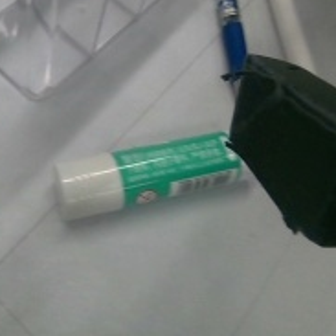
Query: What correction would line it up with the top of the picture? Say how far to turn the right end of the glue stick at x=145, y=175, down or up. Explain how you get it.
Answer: Ends: right x=239, y=155; left x=56, y=193
Result: turn it down by 12 degrees
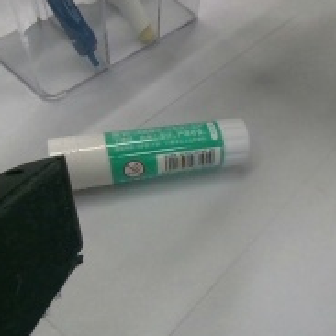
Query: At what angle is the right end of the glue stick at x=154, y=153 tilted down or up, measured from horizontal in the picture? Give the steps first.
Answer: Ends: right x=249, y=141; left x=51, y=166
Result: up by 7 degrees
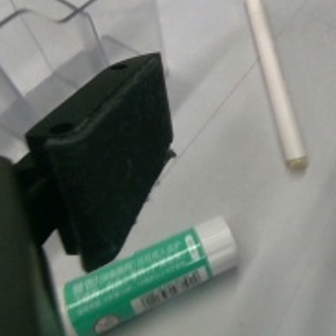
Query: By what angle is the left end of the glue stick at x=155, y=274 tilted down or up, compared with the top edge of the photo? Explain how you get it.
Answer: Ends: left x=62, y=317; right x=233, y=239
Result: down by 25 degrees
